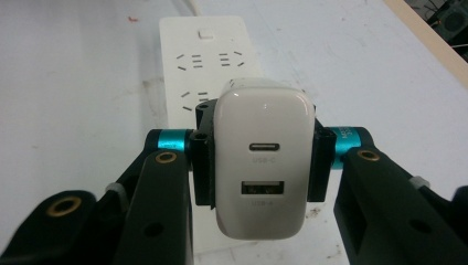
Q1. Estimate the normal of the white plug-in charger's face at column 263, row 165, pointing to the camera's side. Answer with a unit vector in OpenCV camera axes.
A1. [-0.01, 0.22, -0.98]

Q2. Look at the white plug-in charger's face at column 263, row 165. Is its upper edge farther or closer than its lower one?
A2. Closer

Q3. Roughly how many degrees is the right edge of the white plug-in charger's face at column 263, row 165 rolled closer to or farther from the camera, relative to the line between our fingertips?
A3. 1° closer

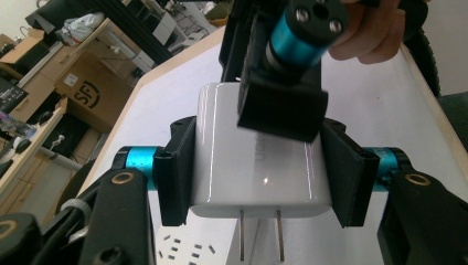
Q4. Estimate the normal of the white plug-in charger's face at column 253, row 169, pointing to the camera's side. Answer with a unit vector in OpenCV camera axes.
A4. [0.00, -0.52, -0.86]

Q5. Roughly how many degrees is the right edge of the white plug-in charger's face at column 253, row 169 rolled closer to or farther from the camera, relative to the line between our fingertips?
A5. 0°

